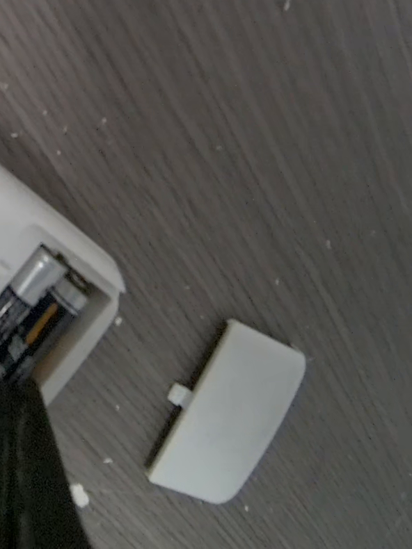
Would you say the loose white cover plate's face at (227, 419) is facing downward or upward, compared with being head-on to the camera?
down
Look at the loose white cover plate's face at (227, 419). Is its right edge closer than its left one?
nope
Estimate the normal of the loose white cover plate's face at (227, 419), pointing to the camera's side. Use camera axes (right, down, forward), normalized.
(0.60, 0.41, -0.69)
